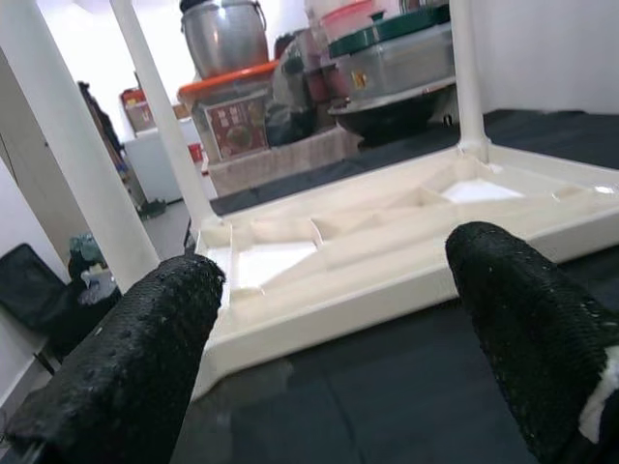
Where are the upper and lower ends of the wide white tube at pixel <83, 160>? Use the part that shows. <4, 0> and <142, 283>
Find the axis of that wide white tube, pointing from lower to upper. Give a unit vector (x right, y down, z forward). [-0.24, -0.89, -0.38]
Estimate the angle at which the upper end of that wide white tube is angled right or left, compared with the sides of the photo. Left by 26 degrees
